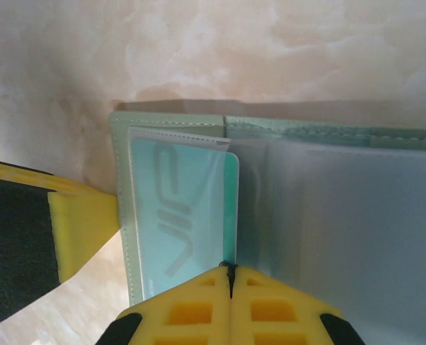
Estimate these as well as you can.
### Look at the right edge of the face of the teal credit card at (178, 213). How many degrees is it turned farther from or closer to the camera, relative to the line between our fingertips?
30° closer

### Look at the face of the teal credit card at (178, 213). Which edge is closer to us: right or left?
Right

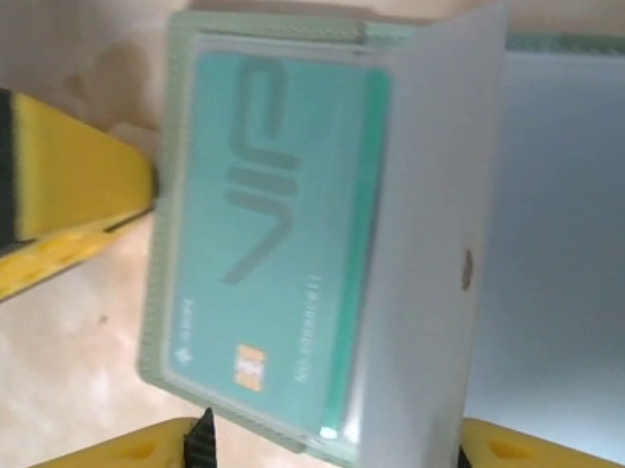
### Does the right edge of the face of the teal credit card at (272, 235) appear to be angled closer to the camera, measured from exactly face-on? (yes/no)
Yes

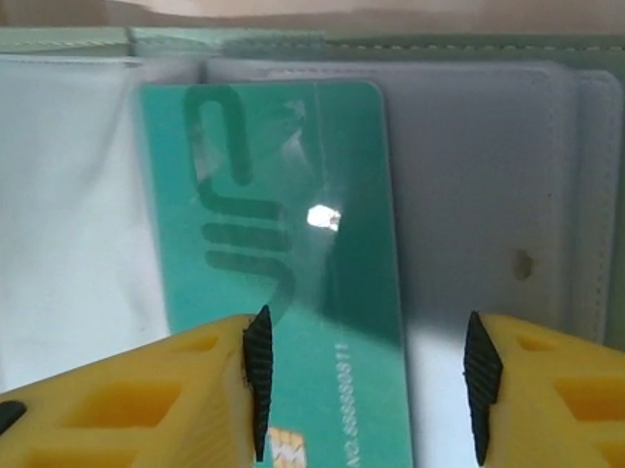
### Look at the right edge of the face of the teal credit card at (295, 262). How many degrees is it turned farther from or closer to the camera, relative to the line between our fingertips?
20° closer

